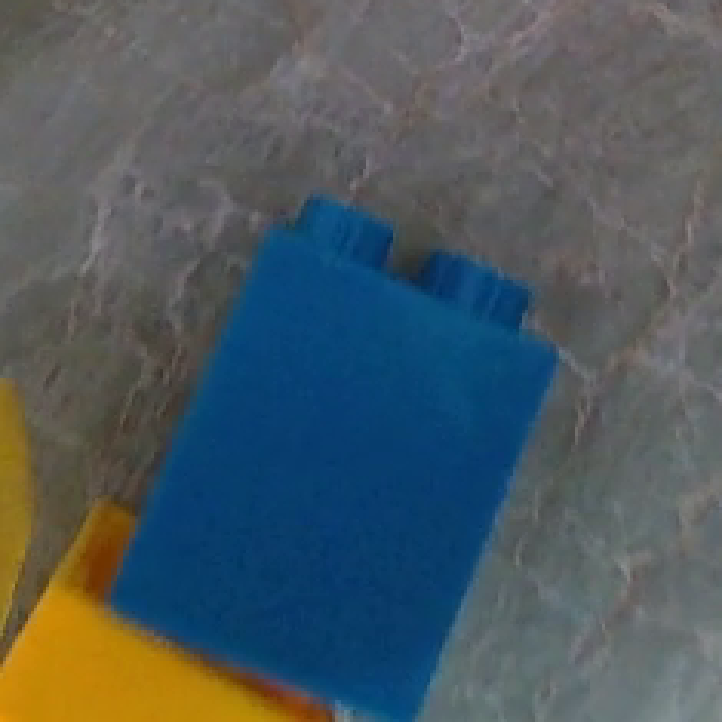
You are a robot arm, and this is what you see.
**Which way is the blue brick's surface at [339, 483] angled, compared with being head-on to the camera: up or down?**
down

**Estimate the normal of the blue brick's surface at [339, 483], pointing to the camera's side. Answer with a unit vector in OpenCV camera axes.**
[0.07, 0.14, -0.99]

